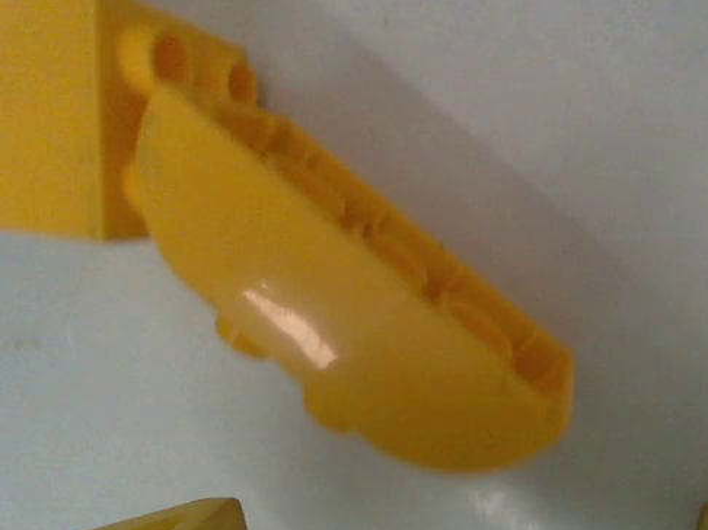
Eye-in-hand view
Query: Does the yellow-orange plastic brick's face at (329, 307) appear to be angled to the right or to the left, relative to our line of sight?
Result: left
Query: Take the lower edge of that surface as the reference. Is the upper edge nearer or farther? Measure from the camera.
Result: nearer
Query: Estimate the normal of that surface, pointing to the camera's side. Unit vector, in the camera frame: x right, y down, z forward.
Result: (-0.39, 0.12, -0.91)
